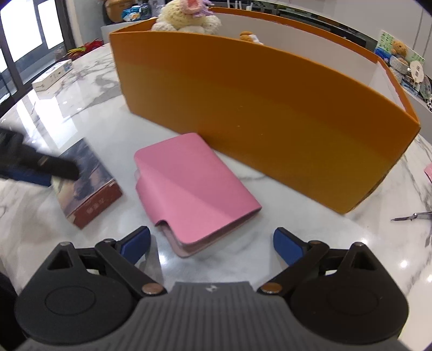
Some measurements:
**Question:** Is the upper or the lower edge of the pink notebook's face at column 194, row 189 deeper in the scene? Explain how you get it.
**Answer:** Normal (right, down, forward): (0.10, -0.60, -0.79)
Result: upper

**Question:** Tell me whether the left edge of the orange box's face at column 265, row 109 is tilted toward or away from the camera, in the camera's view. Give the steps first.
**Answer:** Normal (right, down, forward): (-0.54, 0.67, -0.52)
Result: away

